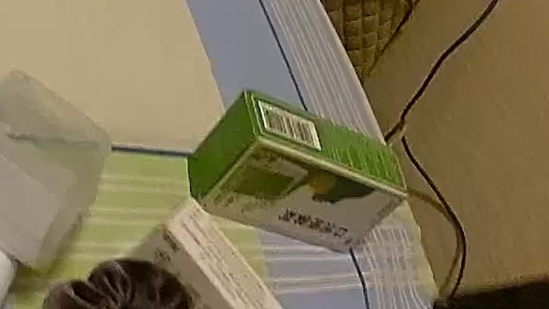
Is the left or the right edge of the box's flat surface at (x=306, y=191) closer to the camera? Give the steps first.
Normal (right, down, forward): (0.23, 0.75, -0.62)
Result: left
